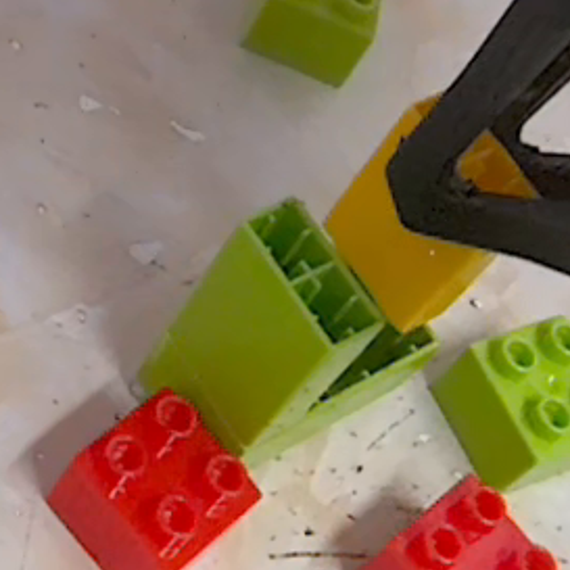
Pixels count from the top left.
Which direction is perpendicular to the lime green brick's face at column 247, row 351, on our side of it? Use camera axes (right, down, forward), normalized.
[-0.57, 0.26, -0.78]
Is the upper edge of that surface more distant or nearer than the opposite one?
Nearer.
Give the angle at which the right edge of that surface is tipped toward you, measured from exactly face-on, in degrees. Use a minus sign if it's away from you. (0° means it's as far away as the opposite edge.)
38
